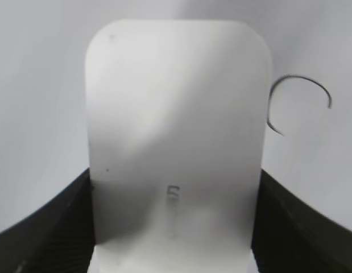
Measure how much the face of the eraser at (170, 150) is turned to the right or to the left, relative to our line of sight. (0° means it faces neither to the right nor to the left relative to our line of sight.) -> left by 4°
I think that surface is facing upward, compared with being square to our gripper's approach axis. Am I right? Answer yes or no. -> yes
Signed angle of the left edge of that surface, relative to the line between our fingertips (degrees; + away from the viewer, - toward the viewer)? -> 4
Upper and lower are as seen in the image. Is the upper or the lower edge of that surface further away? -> lower
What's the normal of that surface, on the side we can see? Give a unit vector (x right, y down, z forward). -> [-0.04, 0.28, -0.96]
